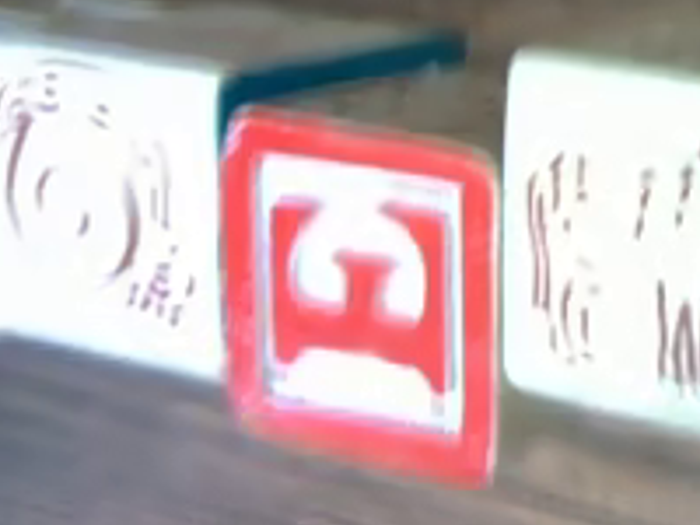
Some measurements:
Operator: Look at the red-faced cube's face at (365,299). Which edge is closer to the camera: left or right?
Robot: the right edge
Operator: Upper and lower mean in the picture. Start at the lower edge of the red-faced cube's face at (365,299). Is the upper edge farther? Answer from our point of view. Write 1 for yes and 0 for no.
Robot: 0
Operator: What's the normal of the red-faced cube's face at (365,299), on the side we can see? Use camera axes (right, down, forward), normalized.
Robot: [-0.70, 0.27, -0.66]
